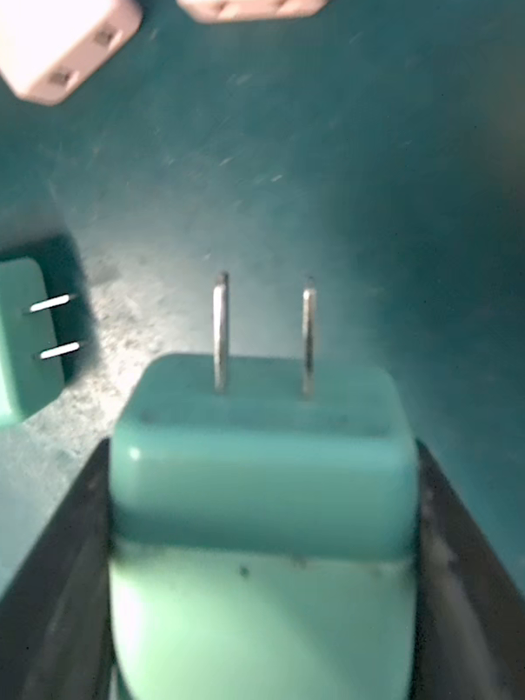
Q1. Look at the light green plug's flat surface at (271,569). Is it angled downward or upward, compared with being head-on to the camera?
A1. Downward.

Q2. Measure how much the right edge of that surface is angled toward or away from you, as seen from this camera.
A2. Toward me by 2 degrees.

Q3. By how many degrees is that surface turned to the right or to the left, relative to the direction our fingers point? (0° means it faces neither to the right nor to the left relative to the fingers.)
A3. To the left by 5 degrees.

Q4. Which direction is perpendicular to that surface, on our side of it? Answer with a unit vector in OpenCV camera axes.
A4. [-0.04, 0.30, -0.95]

